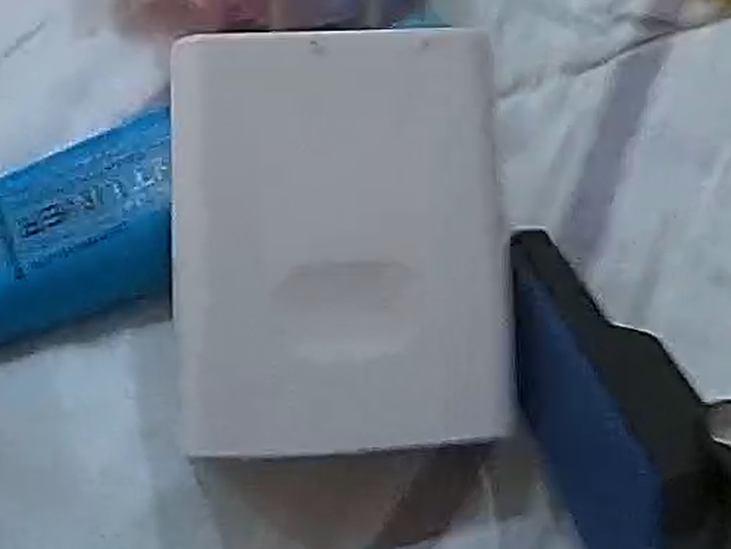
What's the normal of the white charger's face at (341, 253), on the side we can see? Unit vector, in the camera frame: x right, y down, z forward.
(0.11, -0.09, -0.99)
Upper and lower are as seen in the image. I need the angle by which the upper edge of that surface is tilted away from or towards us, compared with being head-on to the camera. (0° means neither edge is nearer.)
6 degrees away from us
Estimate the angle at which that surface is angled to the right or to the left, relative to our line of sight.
5 degrees to the right
